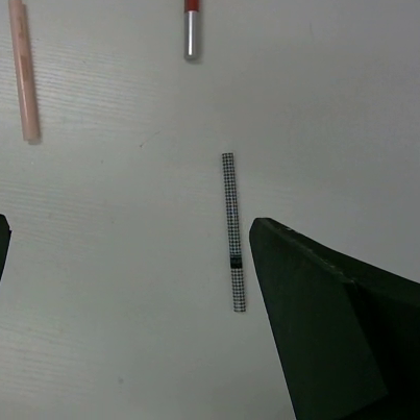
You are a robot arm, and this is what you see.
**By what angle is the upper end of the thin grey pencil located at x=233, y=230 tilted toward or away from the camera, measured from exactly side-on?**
Toward the camera by 4 degrees

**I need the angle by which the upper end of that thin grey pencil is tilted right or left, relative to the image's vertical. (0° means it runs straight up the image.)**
Left by 5 degrees

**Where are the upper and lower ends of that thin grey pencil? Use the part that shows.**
x=227, y=152 and x=240, y=312

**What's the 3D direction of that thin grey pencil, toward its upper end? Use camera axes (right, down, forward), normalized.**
[-0.07, -1.00, -0.02]

